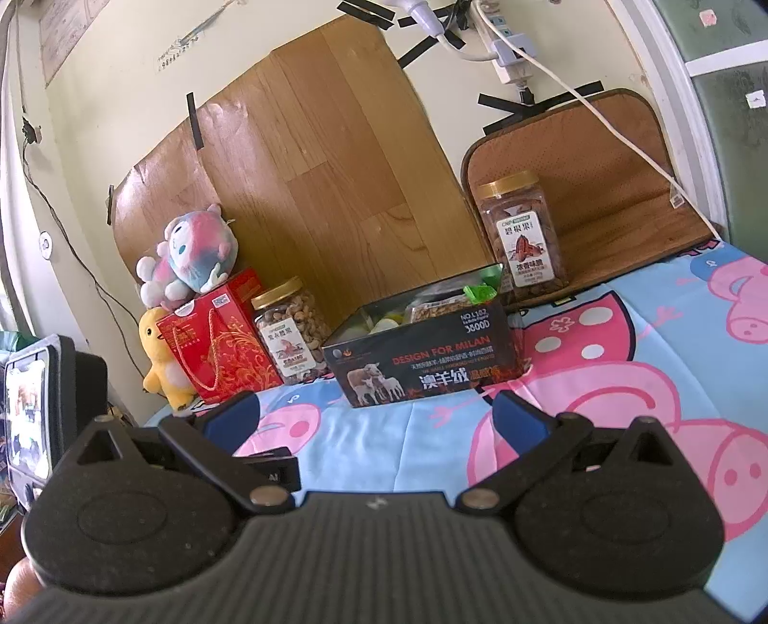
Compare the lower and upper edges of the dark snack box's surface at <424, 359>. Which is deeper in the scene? Lower.
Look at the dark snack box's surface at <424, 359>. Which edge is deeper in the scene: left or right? Left.
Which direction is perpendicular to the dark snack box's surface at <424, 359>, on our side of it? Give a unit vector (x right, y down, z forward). (-0.34, 0.40, -0.85)
